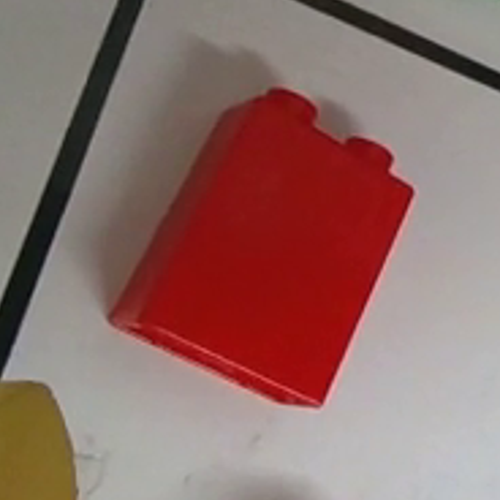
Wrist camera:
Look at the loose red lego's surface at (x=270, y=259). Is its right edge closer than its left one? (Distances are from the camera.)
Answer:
No.
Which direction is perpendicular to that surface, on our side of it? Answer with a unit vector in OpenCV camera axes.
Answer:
[0.35, -0.06, -0.94]
